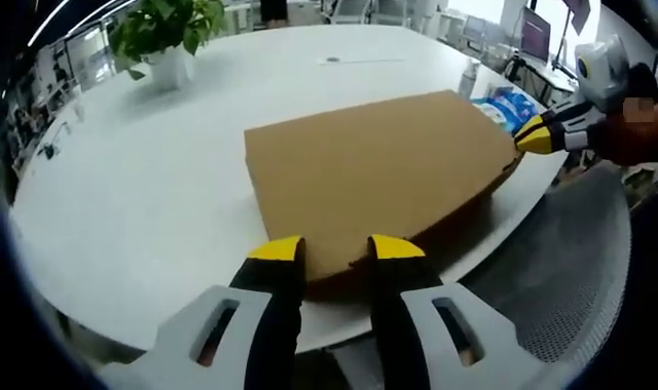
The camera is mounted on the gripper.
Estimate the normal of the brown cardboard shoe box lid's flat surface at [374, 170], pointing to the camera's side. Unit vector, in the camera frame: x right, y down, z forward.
[0.03, -0.56, -0.83]

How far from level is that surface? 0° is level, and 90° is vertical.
1°

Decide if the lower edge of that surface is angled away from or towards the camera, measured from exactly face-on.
Towards the camera

